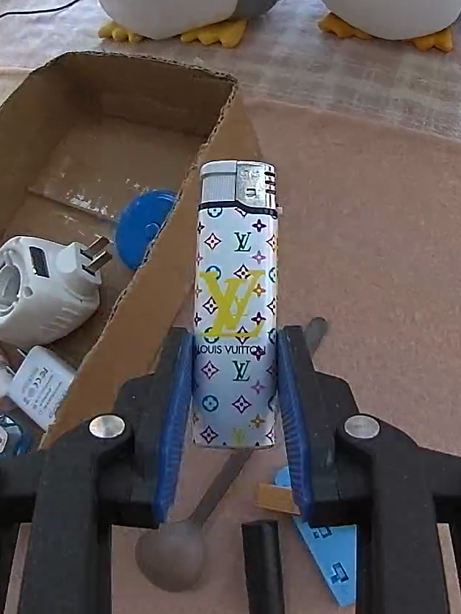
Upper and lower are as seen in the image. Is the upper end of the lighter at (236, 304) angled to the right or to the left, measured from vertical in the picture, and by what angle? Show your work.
Ends: upper (236, 161); lower (235, 447)
Result: 0 deg
